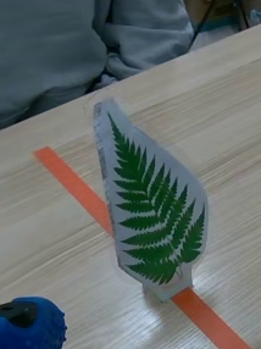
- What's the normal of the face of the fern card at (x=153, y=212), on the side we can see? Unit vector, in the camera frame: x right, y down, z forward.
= [0.44, 0.28, -0.85]
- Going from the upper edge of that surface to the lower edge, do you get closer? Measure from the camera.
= No.
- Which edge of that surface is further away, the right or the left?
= Right.
